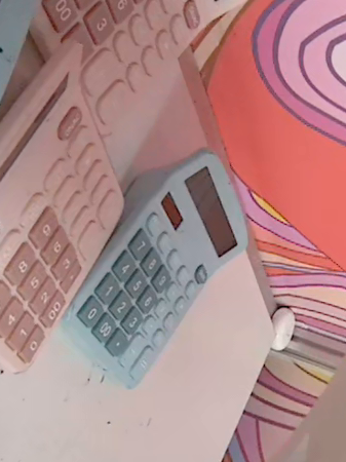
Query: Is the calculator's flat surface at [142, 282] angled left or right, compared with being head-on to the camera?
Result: Right.
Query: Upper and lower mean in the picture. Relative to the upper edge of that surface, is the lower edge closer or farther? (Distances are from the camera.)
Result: Farther.
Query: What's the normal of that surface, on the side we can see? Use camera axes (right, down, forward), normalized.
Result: x=0.76, y=0.35, z=-0.54
